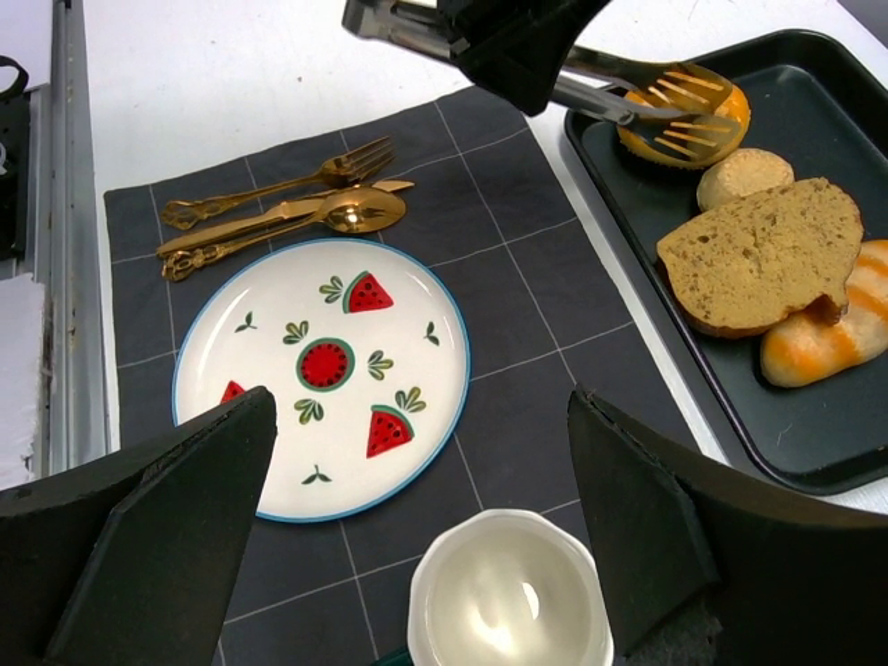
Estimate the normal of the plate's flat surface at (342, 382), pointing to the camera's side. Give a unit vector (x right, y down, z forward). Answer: [-0.09, -0.41, -0.91]
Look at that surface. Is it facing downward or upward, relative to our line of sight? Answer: upward
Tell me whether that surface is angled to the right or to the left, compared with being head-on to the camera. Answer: to the left
